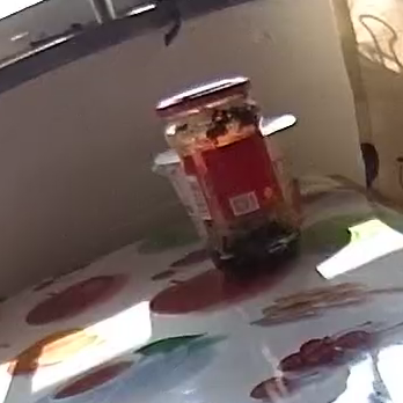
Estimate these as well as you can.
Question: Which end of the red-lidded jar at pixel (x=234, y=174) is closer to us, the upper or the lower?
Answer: Upper

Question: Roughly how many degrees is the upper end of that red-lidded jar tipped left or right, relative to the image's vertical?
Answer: Left by 21°

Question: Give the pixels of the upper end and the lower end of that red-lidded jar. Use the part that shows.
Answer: (x=199, y=85) and (x=268, y=265)

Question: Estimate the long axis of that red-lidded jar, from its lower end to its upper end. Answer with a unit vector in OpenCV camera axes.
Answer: [-0.36, -0.91, -0.20]

